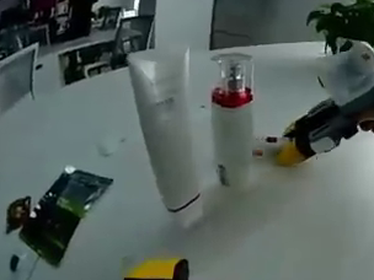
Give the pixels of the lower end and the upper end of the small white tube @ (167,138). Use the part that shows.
(192,224) and (155,49)
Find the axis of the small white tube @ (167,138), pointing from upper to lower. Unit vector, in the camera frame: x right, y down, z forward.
(0.17, 0.88, 0.45)
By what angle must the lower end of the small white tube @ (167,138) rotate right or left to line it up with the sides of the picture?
turn it left by 12°
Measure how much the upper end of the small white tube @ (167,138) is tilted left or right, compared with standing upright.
left by 3°
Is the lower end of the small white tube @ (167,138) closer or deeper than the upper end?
deeper
